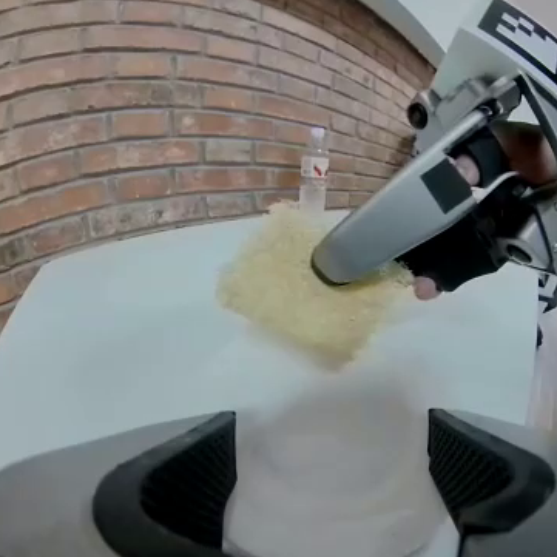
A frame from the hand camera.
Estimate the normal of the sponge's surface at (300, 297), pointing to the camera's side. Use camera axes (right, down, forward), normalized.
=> (-0.07, -0.21, -0.97)
